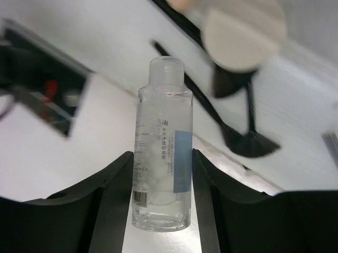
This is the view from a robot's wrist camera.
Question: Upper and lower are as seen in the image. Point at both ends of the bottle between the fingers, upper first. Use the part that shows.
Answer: (165, 56) and (160, 231)

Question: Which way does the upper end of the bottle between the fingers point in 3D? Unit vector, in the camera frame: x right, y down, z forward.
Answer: x=0.02, y=-0.99, z=0.16

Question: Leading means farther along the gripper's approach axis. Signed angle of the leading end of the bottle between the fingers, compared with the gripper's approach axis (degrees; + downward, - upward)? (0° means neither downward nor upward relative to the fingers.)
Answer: -31

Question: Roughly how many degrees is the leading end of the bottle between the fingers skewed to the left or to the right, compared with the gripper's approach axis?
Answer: 2 degrees right.

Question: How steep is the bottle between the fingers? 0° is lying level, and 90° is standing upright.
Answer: 18 degrees.

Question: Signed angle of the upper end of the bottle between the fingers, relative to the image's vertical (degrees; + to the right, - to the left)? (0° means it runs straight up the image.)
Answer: 2

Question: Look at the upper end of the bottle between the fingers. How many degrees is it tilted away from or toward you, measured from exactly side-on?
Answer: 6 degrees away.

